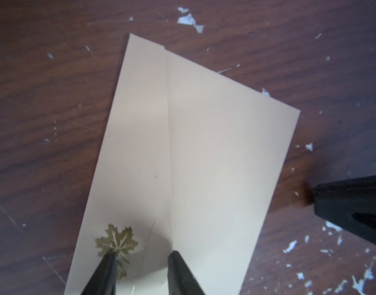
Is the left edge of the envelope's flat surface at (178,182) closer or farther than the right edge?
closer

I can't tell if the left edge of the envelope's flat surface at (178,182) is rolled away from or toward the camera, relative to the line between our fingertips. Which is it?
toward the camera

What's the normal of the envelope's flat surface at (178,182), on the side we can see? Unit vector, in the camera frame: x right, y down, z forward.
(0.42, 0.07, -0.91)

